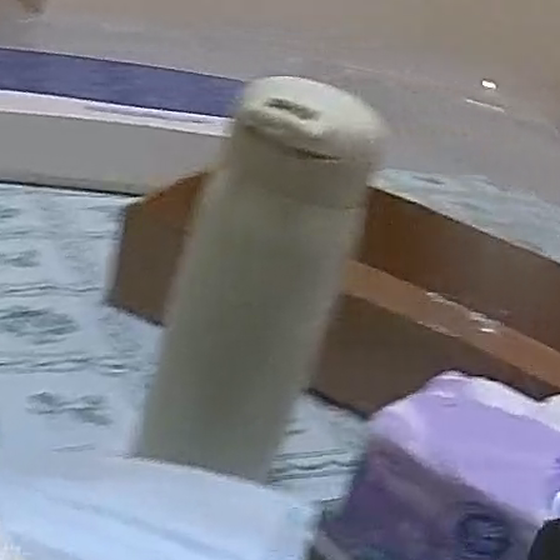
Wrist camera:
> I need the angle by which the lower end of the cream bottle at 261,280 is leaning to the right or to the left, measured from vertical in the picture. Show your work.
Ends: lower 197,477; upper 322,84
Result: 18 degrees to the left.
